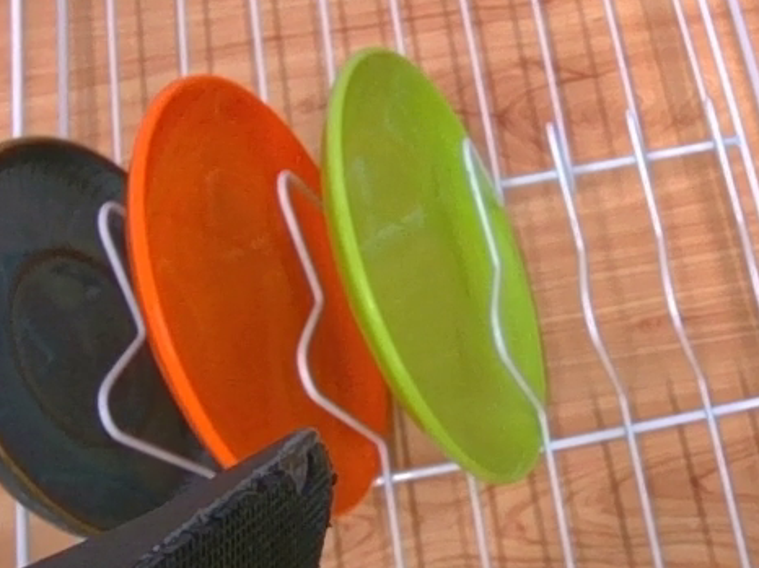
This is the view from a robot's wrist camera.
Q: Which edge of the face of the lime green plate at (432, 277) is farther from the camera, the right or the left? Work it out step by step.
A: Normal (right, down, forward): (0.84, -0.32, -0.44)
Result: the right edge
